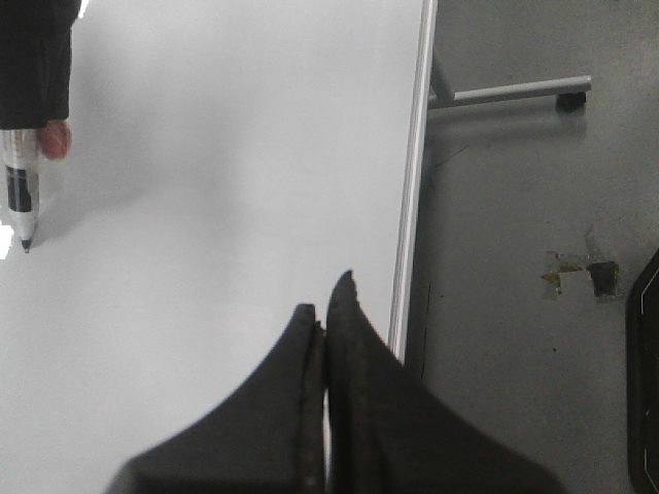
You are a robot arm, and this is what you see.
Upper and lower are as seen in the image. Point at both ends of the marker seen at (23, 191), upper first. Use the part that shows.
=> (17, 128) and (28, 252)
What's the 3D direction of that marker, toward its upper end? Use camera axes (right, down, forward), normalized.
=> x=0.31, y=-0.68, z=-0.66
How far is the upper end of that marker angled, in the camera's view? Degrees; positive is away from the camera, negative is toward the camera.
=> -42
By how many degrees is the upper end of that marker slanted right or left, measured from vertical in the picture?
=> Left by 5 deg
